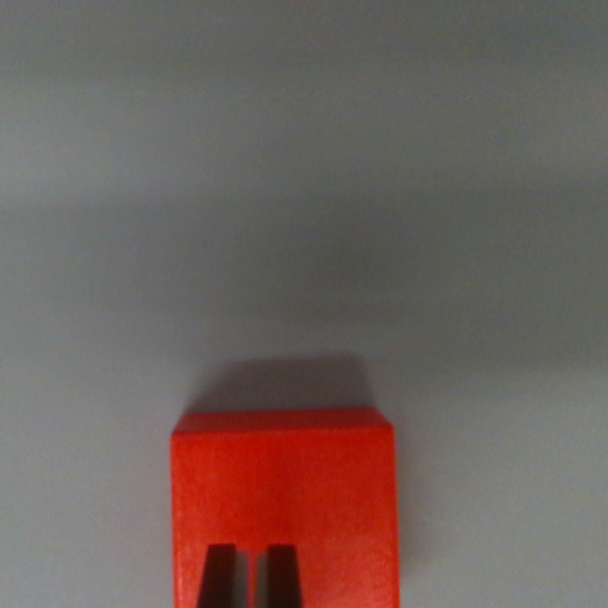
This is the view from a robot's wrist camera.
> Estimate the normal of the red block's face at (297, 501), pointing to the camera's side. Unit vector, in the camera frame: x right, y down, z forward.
(0.08, 0.01, -1.00)
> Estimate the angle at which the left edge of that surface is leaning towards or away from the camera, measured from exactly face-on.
Towards by 4 degrees.
